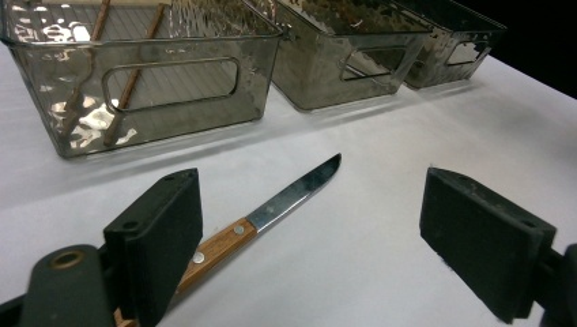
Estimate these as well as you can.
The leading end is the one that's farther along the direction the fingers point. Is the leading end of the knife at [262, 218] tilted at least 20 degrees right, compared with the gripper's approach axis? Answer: Yes.
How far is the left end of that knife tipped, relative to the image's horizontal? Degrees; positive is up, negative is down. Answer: -36
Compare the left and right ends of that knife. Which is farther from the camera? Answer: The right end.
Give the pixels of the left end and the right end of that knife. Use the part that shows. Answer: [170, 284] and [343, 158]
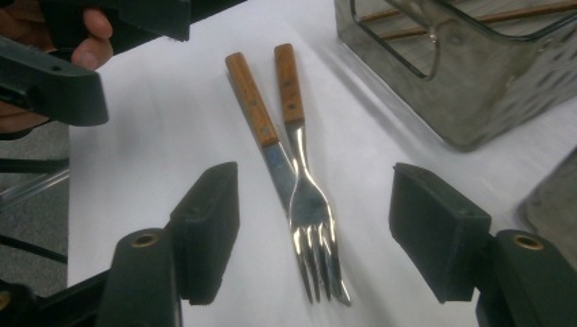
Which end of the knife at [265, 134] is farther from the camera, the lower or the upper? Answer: The upper end.
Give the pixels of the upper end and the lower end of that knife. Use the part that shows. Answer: [230, 55] and [298, 209]
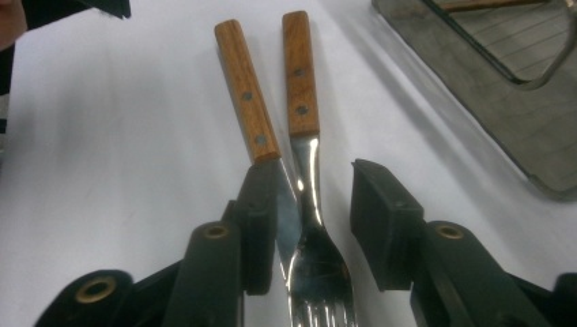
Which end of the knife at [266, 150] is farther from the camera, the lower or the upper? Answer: The upper end.
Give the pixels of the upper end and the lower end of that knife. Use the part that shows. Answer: [223, 22] and [306, 271]
